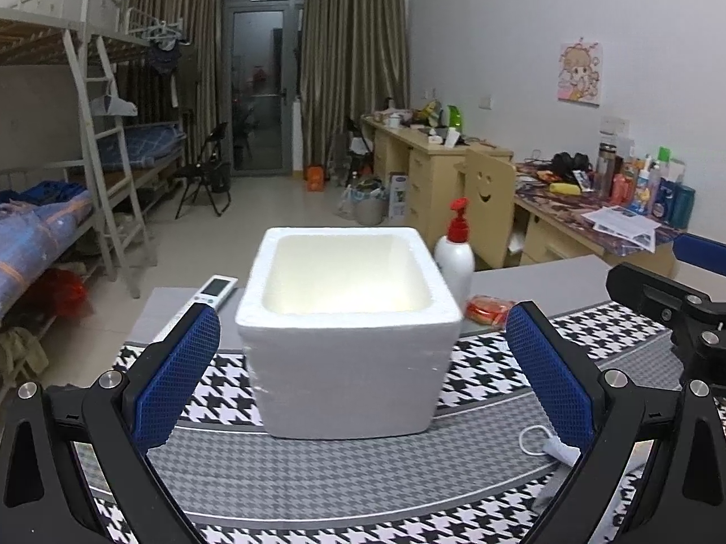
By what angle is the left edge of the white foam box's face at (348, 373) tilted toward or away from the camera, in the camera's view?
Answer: 5° toward the camera
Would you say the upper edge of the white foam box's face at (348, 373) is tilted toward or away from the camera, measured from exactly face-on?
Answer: Toward the camera
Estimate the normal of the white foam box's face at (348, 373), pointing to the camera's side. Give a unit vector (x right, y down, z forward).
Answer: x=0.09, y=0.51, z=-0.85
